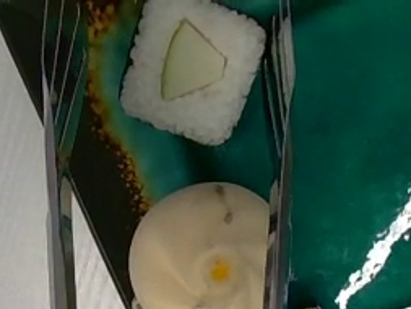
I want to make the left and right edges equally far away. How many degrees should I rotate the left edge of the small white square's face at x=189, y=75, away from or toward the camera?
turn it 2 deg toward the camera
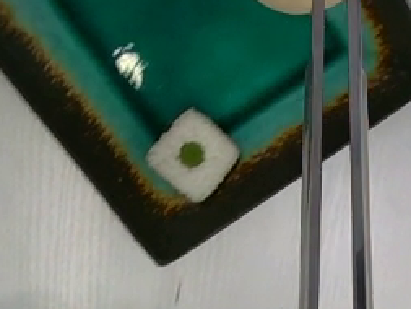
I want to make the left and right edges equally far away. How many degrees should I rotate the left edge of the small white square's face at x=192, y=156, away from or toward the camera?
turn it 7 deg toward the camera
